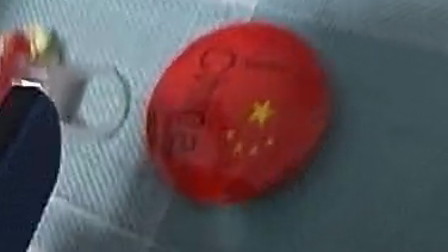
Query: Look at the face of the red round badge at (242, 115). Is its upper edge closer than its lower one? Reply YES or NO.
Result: NO
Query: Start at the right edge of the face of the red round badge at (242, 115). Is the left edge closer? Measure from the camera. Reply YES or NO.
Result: NO
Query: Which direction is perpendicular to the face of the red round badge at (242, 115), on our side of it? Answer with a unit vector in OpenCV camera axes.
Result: (-0.38, -0.37, -0.85)
